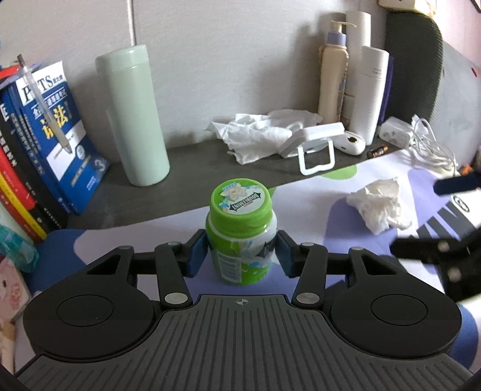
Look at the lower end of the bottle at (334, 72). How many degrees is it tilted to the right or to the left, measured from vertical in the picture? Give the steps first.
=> Ends: lower (328, 125); upper (337, 20)
Result: left by 5 degrees
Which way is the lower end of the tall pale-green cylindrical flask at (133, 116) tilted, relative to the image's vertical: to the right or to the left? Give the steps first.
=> Ends: lower (150, 185); upper (123, 48)
Result: right
